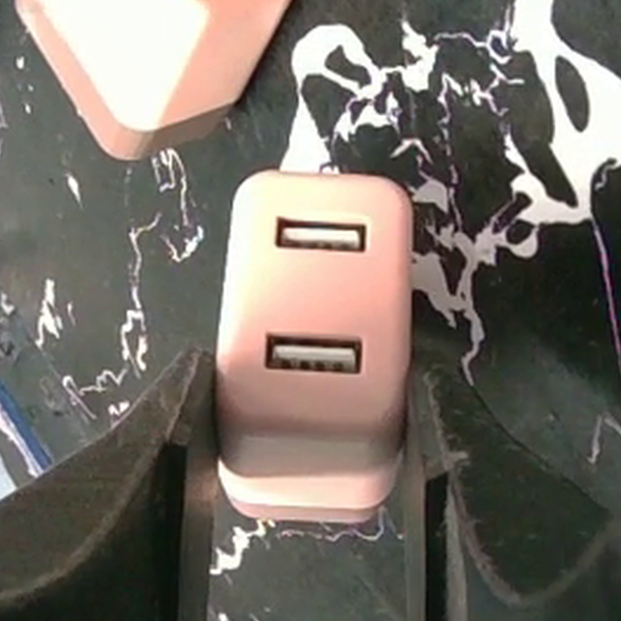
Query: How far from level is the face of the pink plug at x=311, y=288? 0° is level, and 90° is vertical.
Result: 68 deg
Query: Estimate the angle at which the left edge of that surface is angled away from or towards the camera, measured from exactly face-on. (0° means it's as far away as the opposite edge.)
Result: 4 deg away from the camera
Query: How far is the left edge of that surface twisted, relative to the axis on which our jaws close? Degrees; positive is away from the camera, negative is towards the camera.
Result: 1
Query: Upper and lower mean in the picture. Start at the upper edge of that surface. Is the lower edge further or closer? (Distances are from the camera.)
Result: Closer
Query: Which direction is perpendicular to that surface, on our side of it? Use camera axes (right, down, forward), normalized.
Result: x=-0.06, y=-0.35, z=-0.94
